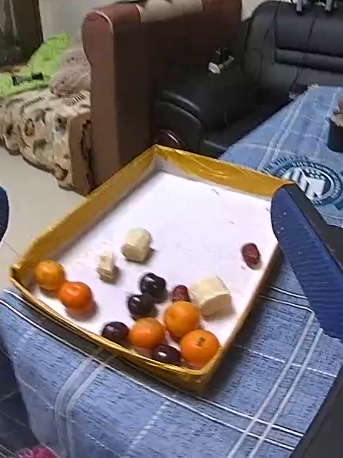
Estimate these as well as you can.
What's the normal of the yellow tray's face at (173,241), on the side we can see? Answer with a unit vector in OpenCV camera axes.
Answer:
[0.03, -0.74, -0.67]
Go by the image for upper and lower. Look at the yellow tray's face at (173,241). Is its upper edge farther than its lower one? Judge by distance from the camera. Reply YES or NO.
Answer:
YES
